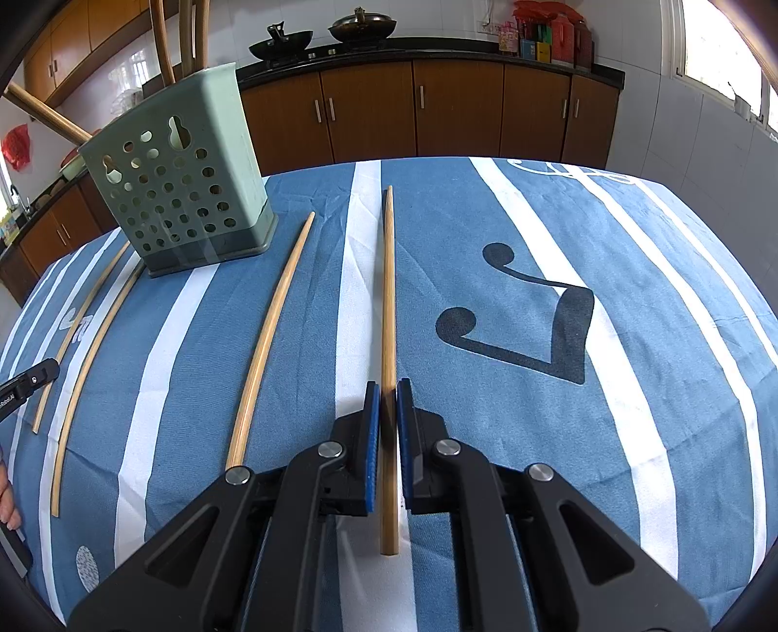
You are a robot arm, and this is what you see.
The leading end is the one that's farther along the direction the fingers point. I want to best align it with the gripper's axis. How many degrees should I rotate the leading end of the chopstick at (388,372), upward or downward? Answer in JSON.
{"turn": "down", "degrees": 36}
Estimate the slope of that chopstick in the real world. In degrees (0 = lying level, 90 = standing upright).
1°
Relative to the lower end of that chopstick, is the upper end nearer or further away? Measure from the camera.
further away
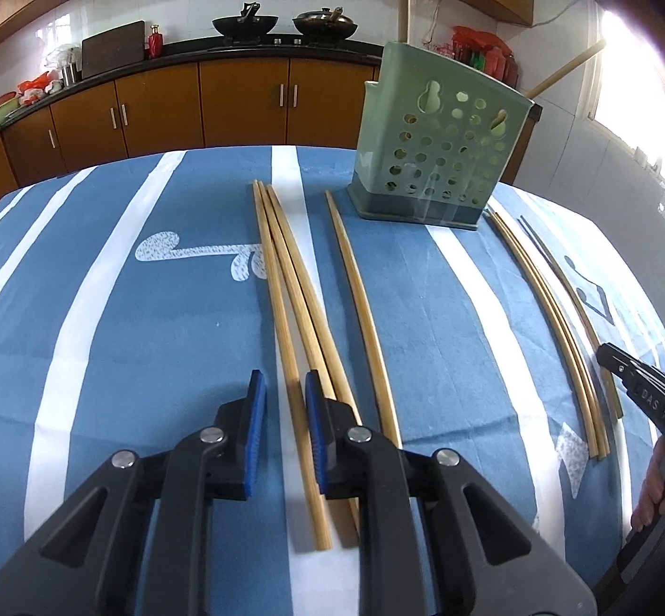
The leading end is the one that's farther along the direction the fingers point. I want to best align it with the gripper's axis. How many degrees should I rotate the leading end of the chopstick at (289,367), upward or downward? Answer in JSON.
{"turn": "down", "degrees": 38}
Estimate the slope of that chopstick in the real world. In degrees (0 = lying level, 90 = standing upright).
1°
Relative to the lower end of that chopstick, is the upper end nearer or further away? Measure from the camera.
further away
